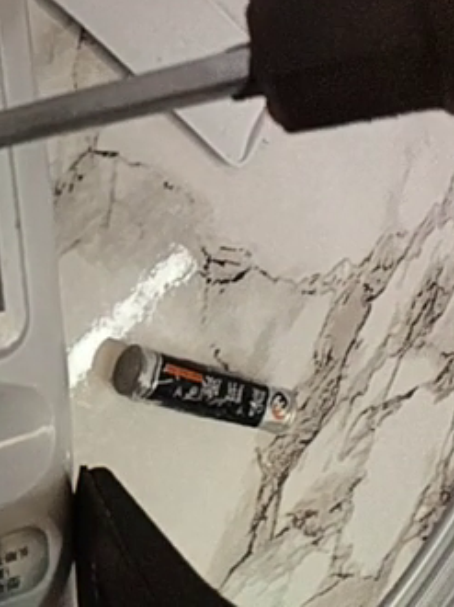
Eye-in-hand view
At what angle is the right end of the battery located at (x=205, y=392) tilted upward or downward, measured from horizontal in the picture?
15 degrees down.
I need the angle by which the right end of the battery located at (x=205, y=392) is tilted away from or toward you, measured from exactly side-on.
39 degrees away.
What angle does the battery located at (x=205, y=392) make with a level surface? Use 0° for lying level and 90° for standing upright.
1 degree.
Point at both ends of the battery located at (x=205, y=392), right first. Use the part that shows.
(x=295, y=415) and (x=115, y=367)
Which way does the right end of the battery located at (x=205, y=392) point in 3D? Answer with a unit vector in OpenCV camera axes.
x=0.75, y=0.27, z=0.60
